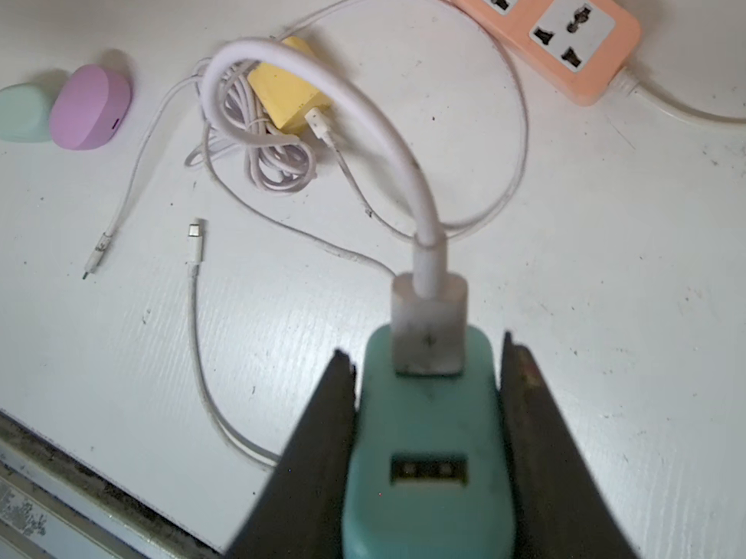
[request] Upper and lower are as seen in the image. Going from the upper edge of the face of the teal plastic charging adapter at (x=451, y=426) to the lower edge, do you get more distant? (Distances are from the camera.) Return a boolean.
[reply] false
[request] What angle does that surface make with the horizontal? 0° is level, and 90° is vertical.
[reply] 60°
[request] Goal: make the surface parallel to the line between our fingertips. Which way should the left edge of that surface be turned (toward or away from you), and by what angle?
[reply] turn it 1° away from me
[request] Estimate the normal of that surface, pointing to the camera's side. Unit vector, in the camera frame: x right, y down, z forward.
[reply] [-0.02, -0.77, -0.63]
